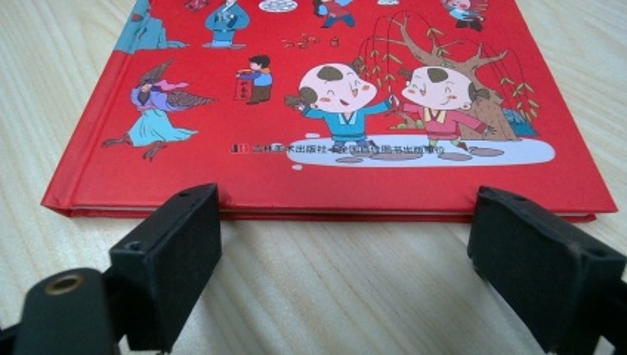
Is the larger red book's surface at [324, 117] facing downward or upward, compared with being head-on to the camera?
up
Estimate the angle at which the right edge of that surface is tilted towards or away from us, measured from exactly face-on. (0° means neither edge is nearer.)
2 degrees away
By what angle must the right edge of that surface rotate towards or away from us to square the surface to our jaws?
turn it 1 degree away from us
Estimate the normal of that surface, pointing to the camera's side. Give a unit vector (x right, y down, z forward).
[0.00, -0.48, -0.88]
